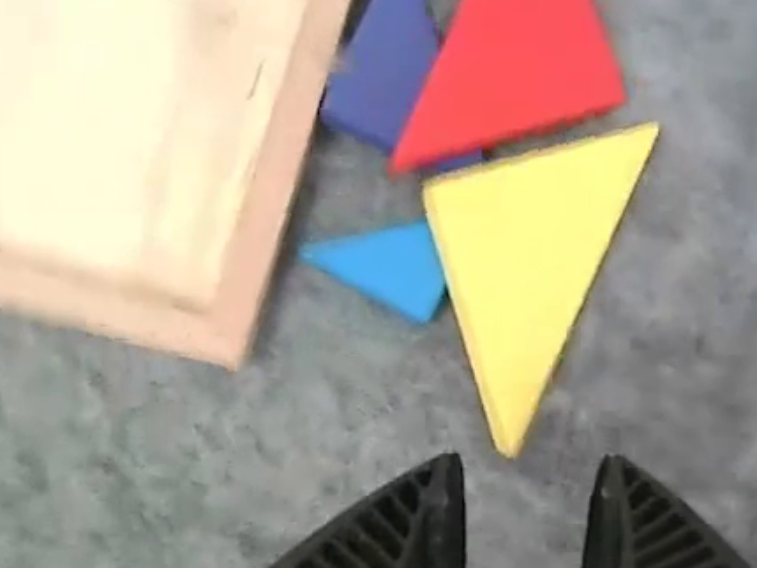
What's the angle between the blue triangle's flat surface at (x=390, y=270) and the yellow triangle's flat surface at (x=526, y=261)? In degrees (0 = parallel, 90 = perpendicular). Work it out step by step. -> Normal (right, down, forward): (0.09, -0.09, -0.99)
Other normal: (0.13, -0.09, -0.99)
Result: 2 deg.
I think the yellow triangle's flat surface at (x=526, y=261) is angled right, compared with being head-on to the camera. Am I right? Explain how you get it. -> Normal (right, down, forward): (0.13, -0.09, -0.99)
Result: Yes.
